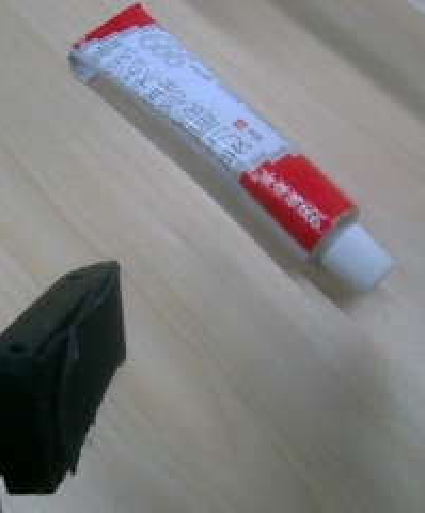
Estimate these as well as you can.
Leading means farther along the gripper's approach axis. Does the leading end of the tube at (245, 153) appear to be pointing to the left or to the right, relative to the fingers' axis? Left.
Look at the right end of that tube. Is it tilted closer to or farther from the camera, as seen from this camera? Closer.
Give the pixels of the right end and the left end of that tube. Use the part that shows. (380, 279) and (95, 14)
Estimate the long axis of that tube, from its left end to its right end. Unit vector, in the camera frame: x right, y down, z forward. [0.63, 0.69, -0.36]
